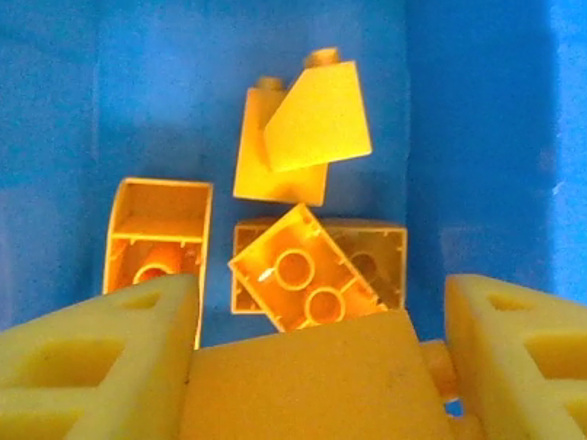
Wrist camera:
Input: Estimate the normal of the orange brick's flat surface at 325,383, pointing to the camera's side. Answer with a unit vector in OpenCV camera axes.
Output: (-0.13, -0.85, -0.50)
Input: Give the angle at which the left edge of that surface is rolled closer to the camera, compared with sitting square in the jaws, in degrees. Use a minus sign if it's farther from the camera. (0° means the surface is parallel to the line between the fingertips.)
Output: -6
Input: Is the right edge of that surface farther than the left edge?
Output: Nope
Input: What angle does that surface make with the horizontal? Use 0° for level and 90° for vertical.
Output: 70°
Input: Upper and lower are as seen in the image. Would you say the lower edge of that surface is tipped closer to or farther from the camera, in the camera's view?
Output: Closer
